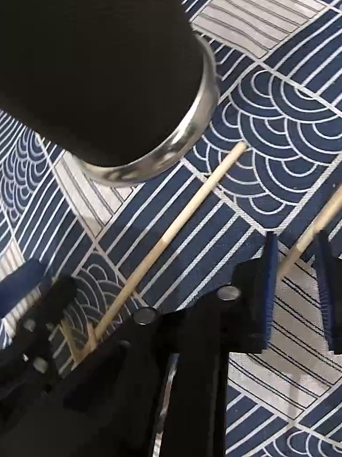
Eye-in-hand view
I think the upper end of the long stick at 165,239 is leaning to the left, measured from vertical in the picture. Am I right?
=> no
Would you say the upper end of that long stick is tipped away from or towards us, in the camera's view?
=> towards us
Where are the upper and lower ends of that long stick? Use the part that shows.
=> 245,143 and 95,337
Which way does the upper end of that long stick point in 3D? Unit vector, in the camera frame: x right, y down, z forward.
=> x=0.61, y=-0.75, z=-0.24
